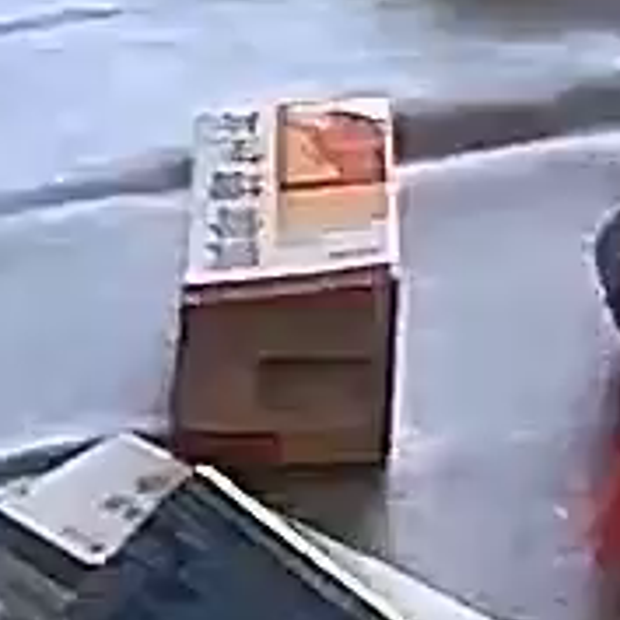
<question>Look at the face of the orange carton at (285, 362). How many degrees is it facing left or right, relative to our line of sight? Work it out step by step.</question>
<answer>Normal (right, down, forward): [-0.01, 0.50, -0.87]
Result: 1 degree left.</answer>
